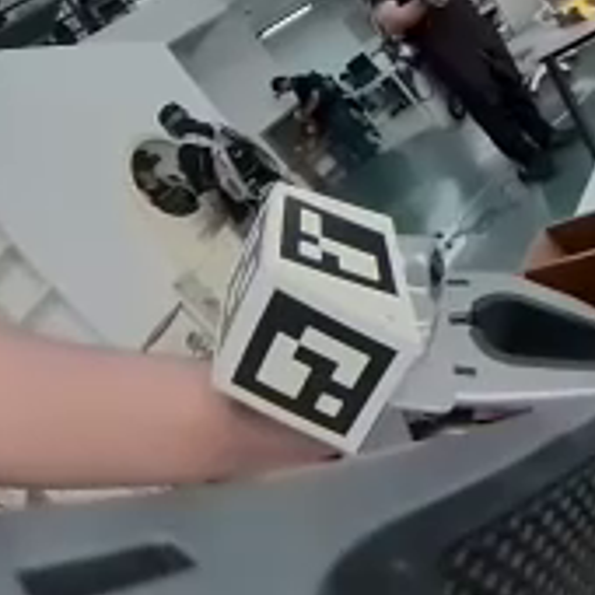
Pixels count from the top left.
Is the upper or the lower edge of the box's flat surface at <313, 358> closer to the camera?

upper

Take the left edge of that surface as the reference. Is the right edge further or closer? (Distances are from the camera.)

closer

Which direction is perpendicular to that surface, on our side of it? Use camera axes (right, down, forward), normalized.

[-0.32, 0.44, -0.84]

